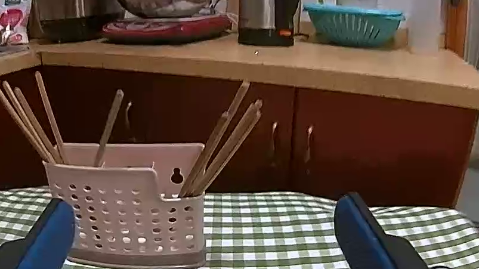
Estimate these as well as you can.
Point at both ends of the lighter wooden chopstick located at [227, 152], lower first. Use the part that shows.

[190, 202] and [262, 101]

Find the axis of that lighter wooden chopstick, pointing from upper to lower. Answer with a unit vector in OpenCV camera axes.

(-0.48, 0.67, 0.57)

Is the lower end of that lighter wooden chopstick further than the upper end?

Yes.

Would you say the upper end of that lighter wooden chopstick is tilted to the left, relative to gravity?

No.

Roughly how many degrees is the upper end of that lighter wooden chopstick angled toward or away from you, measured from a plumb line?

Toward by 20 degrees.

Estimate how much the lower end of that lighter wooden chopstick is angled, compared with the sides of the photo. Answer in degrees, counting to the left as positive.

36

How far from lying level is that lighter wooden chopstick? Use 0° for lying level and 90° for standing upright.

57 degrees.

